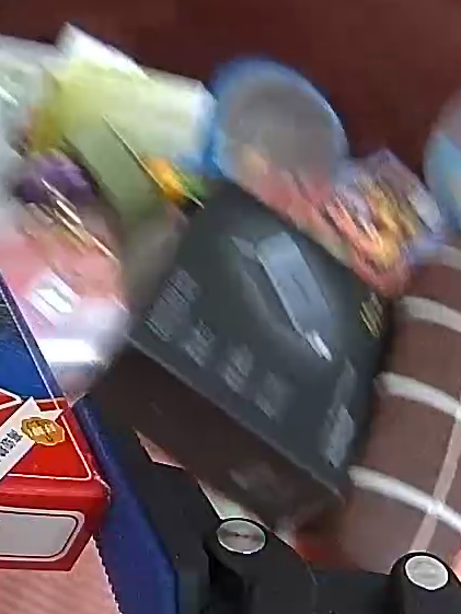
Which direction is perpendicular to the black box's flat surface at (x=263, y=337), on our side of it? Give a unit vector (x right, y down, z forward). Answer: x=0.49, y=-0.45, z=-0.75
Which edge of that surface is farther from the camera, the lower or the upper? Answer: The upper edge.
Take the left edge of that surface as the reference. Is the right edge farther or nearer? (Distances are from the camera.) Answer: Farther.
